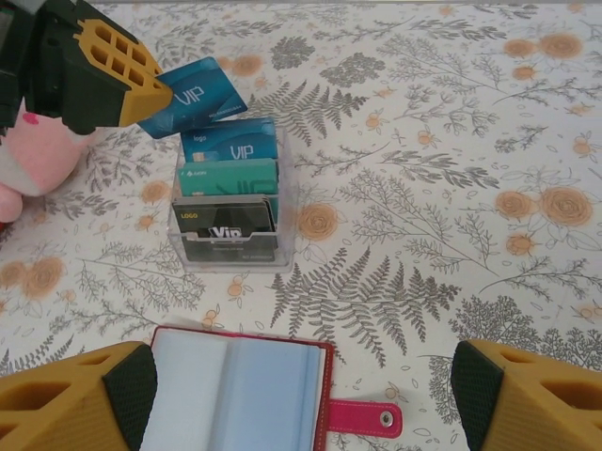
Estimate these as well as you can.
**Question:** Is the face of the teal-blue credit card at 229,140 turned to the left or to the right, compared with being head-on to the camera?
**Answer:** Left.

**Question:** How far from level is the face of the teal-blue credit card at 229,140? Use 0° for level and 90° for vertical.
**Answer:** 44 degrees.

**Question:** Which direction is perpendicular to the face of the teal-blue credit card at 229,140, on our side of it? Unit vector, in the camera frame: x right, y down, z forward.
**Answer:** (-0.17, 0.29, -0.94)

